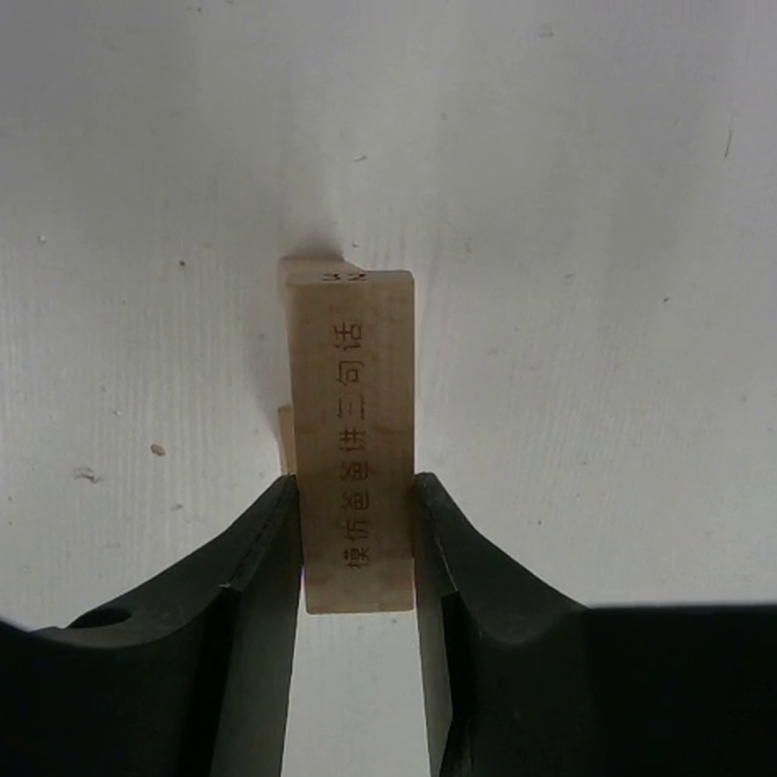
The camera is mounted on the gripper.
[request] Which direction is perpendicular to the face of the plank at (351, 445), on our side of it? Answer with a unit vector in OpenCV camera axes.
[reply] (0.04, 0.25, -0.97)
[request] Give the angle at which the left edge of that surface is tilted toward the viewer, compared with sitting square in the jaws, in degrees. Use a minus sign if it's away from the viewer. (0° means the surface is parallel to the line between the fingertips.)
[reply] 2
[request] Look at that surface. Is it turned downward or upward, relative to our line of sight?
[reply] down
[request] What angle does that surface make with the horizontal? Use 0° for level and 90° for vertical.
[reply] 9°
